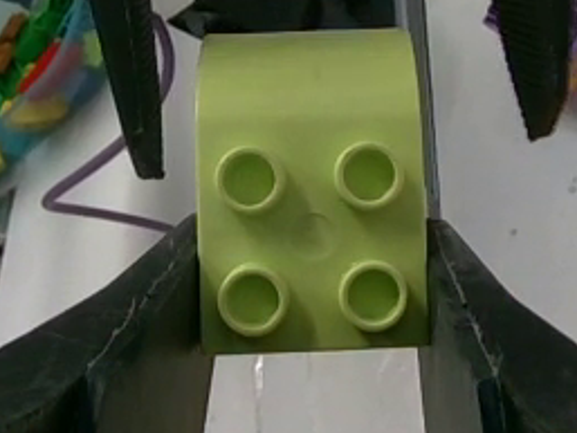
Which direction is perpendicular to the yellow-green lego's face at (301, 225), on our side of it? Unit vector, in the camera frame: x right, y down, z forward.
x=-0.05, y=0.00, z=-1.00
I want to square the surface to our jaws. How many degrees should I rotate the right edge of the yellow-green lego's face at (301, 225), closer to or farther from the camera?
Turn it closer to the camera by 2 degrees
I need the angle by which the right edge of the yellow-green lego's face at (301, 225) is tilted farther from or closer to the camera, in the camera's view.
Closer by 2 degrees
